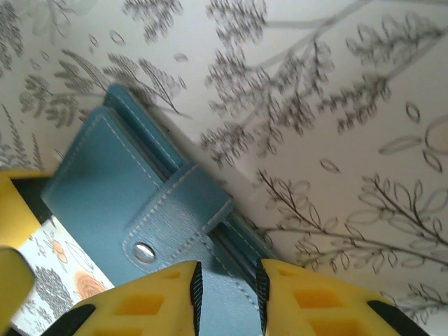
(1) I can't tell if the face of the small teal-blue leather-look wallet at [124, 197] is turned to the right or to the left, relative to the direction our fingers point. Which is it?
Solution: left
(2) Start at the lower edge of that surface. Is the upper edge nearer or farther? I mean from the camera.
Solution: nearer
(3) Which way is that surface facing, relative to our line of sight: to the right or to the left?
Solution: left
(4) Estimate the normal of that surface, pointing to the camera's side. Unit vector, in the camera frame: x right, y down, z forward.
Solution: (-0.40, 0.31, -0.86)
